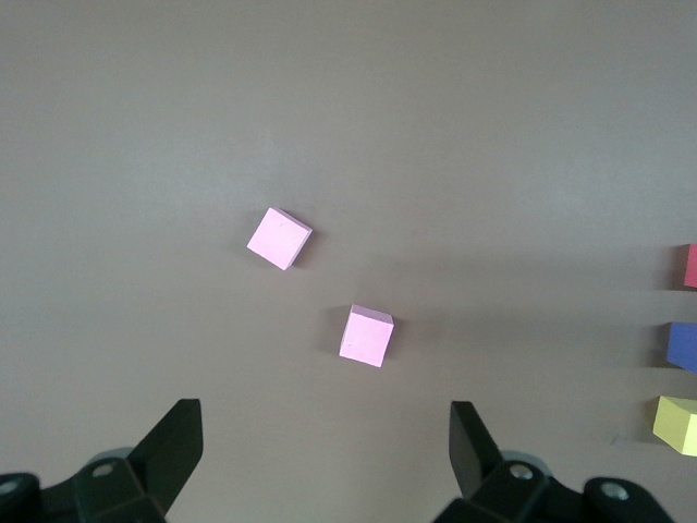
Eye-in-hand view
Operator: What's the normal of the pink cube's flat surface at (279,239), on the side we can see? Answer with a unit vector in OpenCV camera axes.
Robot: [-0.03, 0.11, -0.99]
